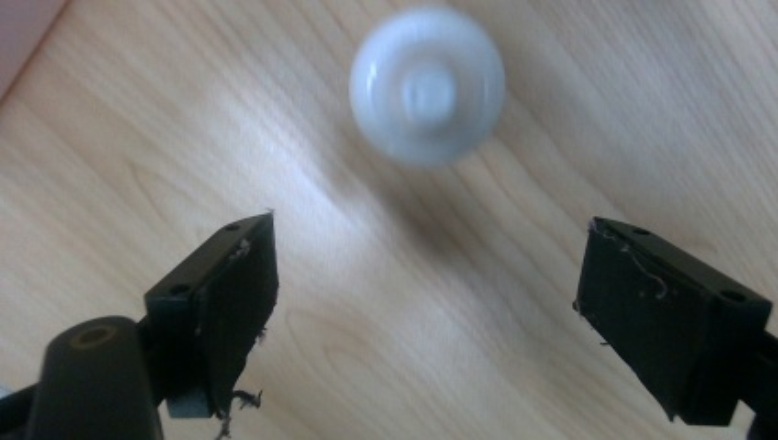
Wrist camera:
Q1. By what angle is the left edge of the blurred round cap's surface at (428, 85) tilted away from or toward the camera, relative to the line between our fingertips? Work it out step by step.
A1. Normal (right, down, forward): x=-0.06, y=0.32, z=-0.95
Line between the fingertips: x=1.00, y=0.01, z=0.01
Result: 4° away from the camera

